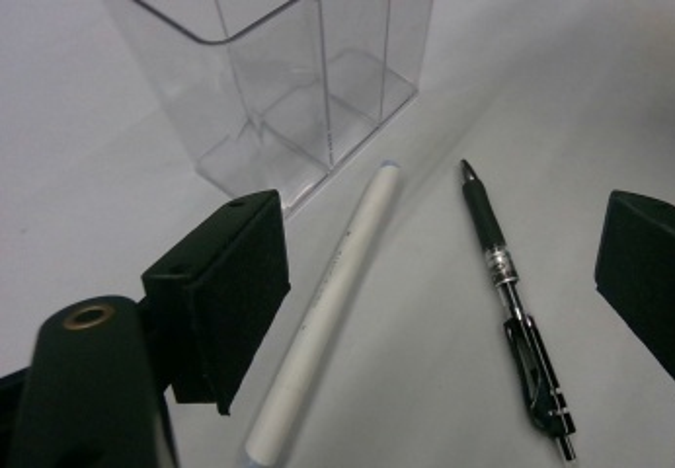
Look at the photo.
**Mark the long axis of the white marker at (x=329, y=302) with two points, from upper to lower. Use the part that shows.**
(x=392, y=161) and (x=255, y=466)

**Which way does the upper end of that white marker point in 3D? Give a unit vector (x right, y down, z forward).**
(0.40, -0.84, 0.36)

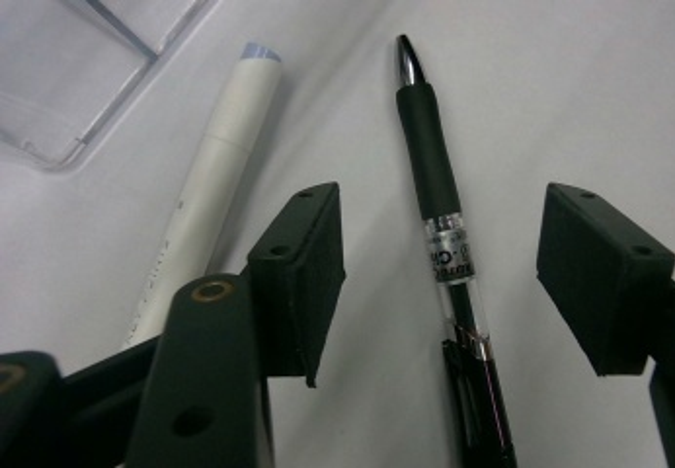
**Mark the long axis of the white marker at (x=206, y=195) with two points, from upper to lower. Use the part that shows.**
(x=268, y=49) and (x=142, y=350)

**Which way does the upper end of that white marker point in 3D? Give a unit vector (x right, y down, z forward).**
(0.36, -0.93, 0.00)

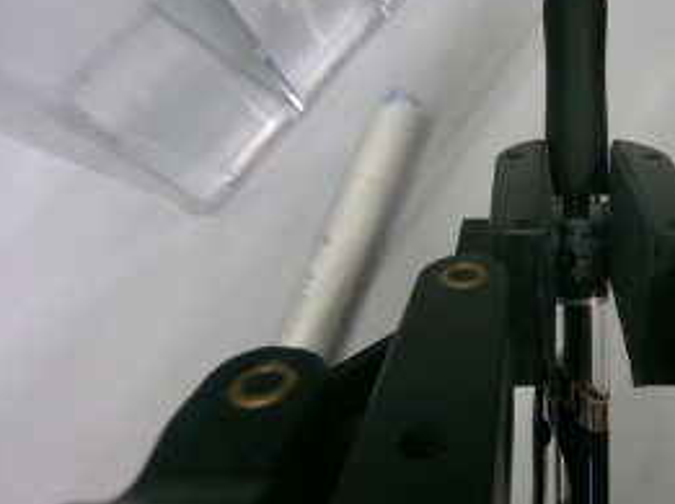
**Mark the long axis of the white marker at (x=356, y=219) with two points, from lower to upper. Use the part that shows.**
(x=302, y=352) and (x=407, y=94)

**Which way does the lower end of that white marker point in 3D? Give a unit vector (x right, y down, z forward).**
(-0.35, 0.94, -0.01)

